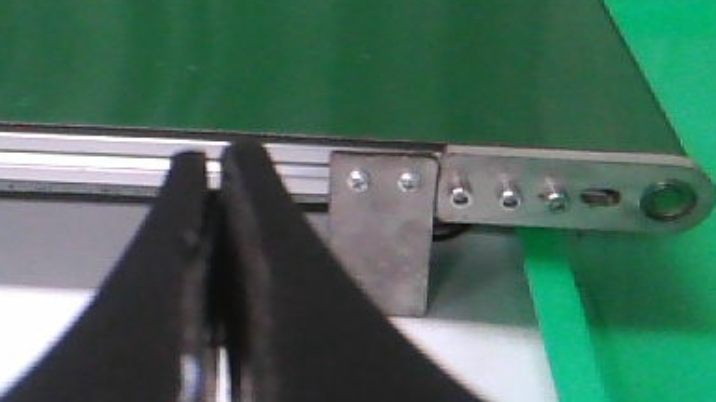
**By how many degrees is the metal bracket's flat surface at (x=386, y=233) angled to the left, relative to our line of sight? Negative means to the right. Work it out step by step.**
Normal (right, down, forward): (0.01, 0.67, -0.74)
Result: -2

